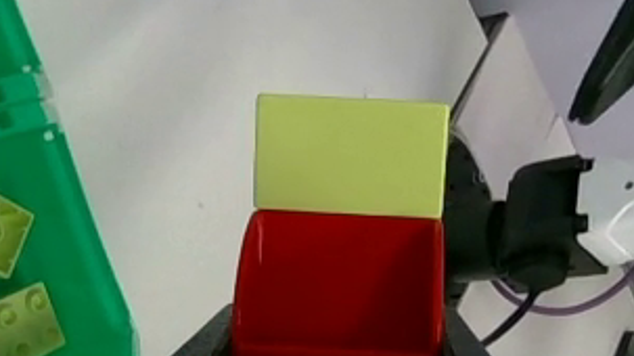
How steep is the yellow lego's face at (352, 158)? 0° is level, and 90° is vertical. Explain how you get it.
Normal (right, down, forward): [-0.12, -0.01, -0.99]
Up: [0.77, -0.13, -0.63]
Result: 57 degrees
